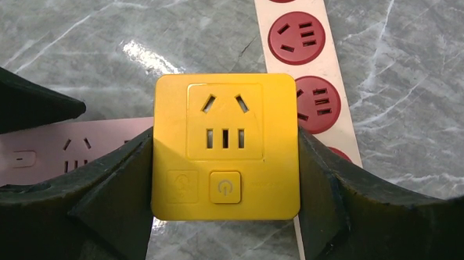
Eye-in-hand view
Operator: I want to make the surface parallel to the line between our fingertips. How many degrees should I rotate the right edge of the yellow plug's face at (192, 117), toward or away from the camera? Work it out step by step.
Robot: Normal (right, down, forward): (0.00, -0.02, -1.00)
Line between the fingertips: (1.00, 0.00, -0.03)
Result: turn it toward the camera by 2 degrees
